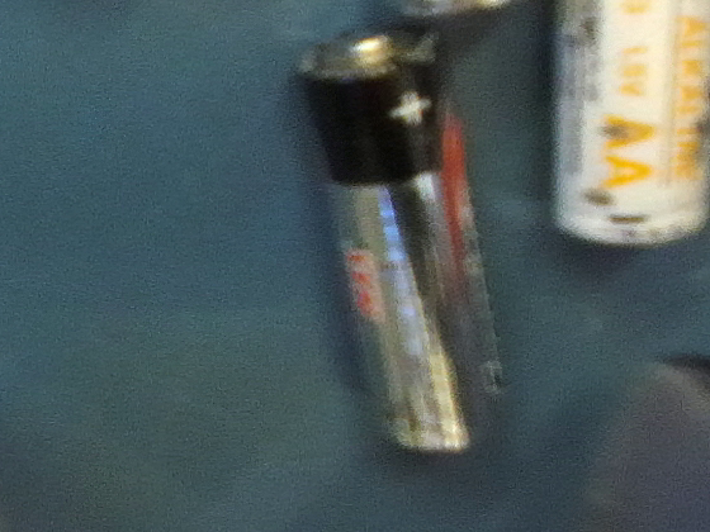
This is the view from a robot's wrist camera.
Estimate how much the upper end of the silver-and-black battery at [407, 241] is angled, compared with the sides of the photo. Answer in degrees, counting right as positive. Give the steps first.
Ends: upper [371, 32]; lower [443, 452]
Result: -10

